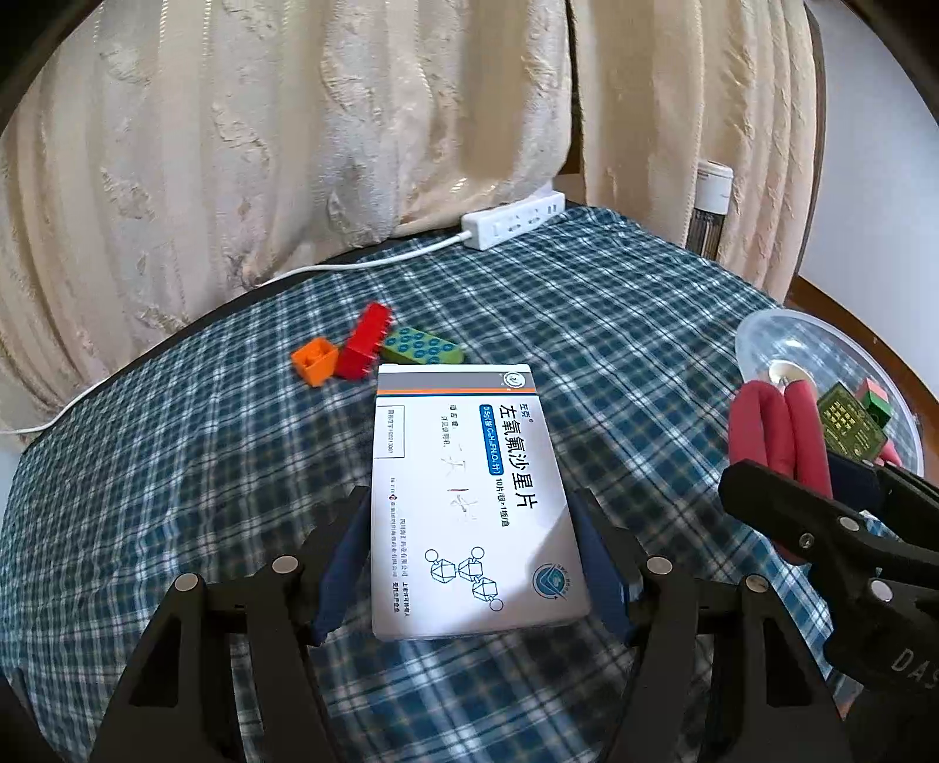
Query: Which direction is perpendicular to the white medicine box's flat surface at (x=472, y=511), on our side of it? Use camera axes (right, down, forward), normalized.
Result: x=0.12, y=-0.67, z=-0.74
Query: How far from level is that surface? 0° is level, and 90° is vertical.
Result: 13°
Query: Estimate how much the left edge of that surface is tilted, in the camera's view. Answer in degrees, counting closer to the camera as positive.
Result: 8
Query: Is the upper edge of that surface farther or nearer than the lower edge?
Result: farther
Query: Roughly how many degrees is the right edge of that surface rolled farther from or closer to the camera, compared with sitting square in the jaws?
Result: farther by 6°
